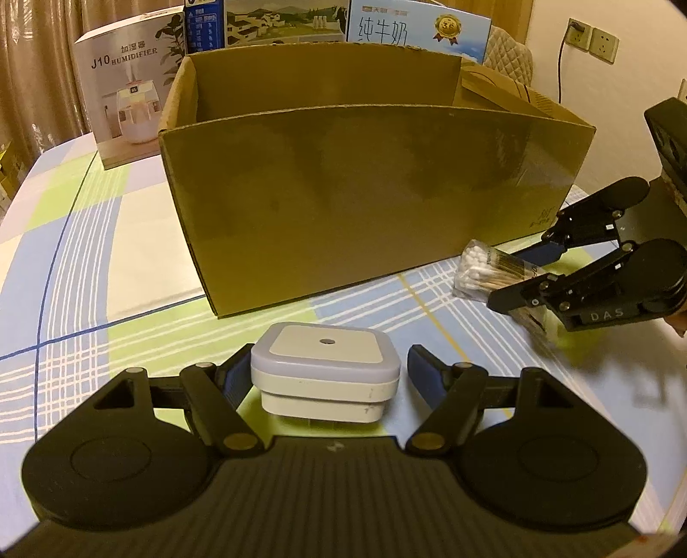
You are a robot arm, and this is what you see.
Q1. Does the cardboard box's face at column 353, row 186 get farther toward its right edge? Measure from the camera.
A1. yes

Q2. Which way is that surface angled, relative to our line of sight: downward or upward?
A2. down

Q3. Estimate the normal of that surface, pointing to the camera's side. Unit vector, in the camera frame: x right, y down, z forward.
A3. x=0.37, y=0.74, z=-0.57

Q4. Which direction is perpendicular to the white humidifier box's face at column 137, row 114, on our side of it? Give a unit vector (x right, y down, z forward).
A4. x=0.41, y=0.72, z=-0.55

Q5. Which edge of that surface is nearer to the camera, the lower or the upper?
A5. upper

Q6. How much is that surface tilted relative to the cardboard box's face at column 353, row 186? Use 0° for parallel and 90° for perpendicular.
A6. 3°

